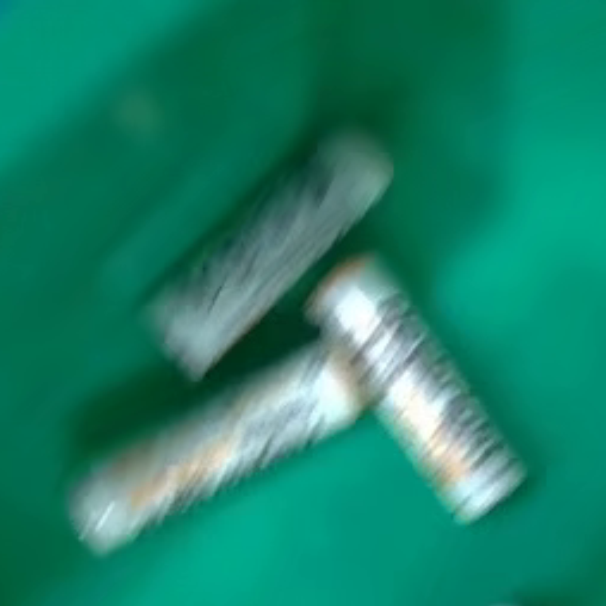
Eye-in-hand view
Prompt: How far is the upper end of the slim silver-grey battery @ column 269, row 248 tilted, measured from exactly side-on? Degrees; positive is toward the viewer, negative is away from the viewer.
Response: -8

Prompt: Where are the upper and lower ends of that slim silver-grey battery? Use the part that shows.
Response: column 373, row 144 and column 166, row 354

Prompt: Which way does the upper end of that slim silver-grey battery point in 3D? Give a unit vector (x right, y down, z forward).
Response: [0.69, -0.72, 0.12]

